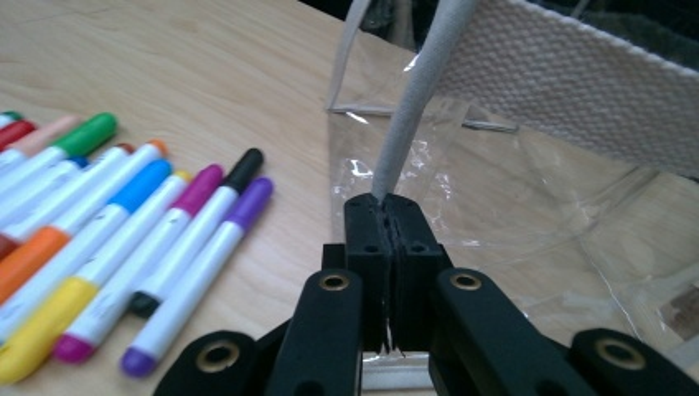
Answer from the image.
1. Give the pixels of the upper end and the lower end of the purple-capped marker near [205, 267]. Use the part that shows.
[268, 179] and [128, 375]
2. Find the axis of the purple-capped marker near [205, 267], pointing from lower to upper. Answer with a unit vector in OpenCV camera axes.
(0.28, -0.65, 0.70)
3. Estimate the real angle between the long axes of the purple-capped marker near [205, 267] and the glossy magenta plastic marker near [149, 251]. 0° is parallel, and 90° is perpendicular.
3°
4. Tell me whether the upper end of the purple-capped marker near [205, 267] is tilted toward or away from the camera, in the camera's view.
Away
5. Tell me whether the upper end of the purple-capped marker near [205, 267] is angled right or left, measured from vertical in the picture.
Right
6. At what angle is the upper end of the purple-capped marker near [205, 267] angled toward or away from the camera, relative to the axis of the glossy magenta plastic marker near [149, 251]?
Away by 1°
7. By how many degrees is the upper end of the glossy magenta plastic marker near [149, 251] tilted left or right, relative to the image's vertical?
Right by 38°
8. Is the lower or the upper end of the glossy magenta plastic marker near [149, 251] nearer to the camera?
Lower
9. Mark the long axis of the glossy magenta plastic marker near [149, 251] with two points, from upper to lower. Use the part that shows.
[218, 165] and [63, 361]
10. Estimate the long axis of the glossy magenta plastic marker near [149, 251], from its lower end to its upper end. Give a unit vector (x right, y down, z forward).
(0.24, -0.68, 0.69)
